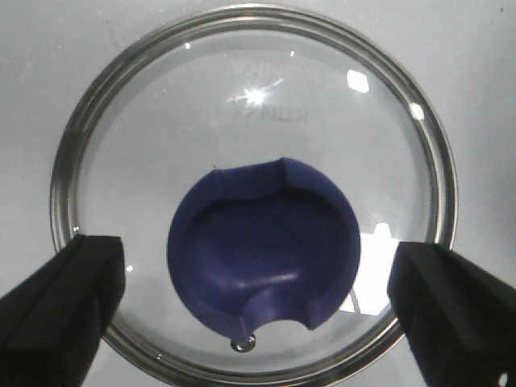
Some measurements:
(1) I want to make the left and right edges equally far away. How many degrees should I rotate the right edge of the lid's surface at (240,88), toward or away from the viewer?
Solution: 0°
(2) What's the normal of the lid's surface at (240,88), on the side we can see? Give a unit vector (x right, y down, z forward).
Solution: [0.04, 0.17, -0.99]
